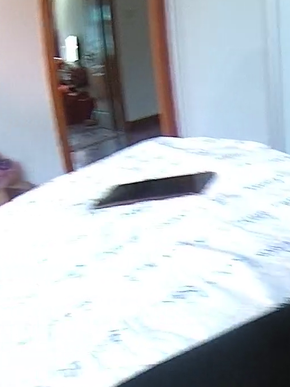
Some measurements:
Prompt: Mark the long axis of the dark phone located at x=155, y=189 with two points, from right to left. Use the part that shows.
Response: x=216, y=181 and x=94, y=200

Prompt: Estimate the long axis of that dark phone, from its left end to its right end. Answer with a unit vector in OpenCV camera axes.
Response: (0.90, -0.11, -0.42)

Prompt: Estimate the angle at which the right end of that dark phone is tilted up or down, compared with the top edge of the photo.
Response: Up by 9 deg

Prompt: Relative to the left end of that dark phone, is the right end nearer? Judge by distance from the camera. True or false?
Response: True

